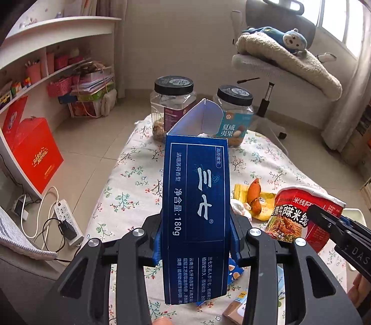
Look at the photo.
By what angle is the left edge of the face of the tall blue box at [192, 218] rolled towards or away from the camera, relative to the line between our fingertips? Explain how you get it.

Normal (right, down, forward): (0.07, -0.17, -0.98)
Line between the fingertips: (1.00, 0.01, -0.06)
Result: 8° towards

